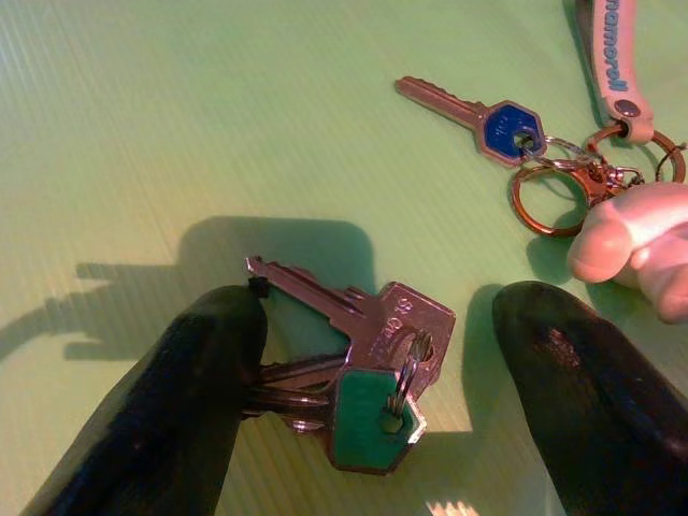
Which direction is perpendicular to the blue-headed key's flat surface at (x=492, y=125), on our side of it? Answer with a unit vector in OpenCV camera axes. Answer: (0.02, -0.34, -0.94)
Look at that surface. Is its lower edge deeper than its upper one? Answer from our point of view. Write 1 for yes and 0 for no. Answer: 0
